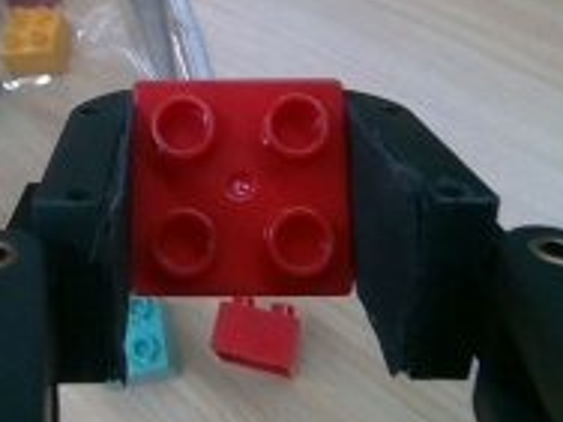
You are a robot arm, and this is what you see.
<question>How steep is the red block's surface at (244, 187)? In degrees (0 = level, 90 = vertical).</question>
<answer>21°</answer>
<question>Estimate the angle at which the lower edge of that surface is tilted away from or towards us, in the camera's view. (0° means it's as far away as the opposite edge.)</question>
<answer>2° towards us</answer>
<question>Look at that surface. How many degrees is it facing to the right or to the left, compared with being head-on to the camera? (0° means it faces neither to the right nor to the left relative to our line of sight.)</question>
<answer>0°</answer>
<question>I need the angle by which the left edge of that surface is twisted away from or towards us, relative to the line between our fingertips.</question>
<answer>6° away from us</answer>
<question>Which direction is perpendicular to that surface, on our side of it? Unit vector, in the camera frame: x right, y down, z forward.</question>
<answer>(0.06, 0.01, -1.00)</answer>
